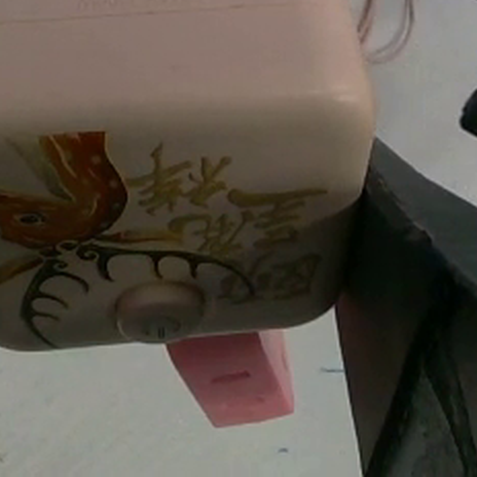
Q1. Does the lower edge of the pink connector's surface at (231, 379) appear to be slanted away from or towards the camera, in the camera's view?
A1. Away.

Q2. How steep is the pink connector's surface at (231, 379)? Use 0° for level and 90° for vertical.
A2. 60 deg.

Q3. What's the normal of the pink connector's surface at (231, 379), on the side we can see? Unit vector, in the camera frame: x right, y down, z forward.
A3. x=0.10, y=0.84, z=-0.53

